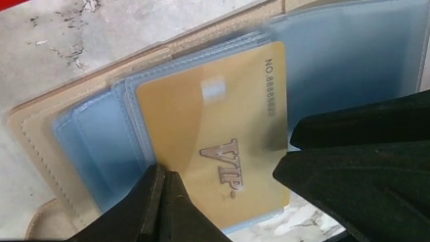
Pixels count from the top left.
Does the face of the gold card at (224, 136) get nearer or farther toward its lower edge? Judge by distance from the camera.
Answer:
Farther
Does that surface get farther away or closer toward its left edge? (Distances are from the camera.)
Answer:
Closer
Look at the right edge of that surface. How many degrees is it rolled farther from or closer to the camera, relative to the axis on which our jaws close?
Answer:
17 degrees farther from the camera
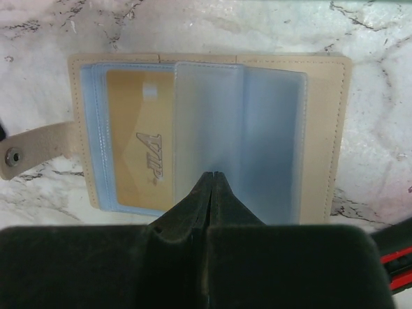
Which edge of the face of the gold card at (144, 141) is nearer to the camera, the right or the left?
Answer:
The right edge
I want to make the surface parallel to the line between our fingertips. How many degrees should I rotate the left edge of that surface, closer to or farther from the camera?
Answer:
Turn it 13 degrees closer to the camera
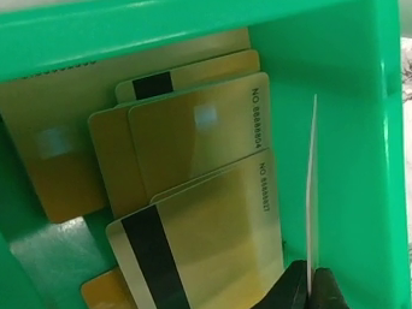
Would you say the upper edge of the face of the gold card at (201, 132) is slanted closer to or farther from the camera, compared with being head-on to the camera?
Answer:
Closer to the camera
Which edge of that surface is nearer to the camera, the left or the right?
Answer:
The left edge
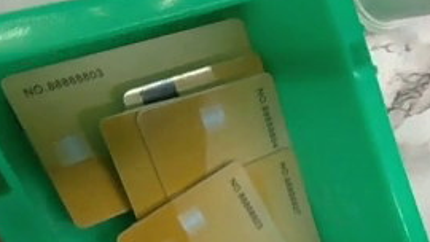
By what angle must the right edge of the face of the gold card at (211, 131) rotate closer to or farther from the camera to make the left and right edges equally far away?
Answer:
Turn it 22 degrees closer to the camera
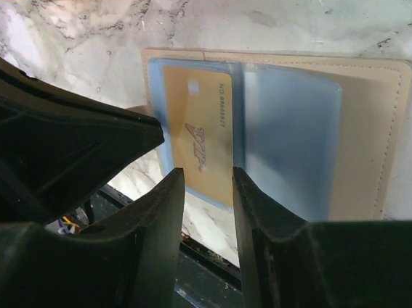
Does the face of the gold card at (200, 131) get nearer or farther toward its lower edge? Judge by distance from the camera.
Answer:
Farther
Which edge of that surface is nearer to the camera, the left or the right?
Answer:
The right edge
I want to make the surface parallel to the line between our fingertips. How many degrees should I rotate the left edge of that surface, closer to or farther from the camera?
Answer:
Turn it 38 degrees closer to the camera
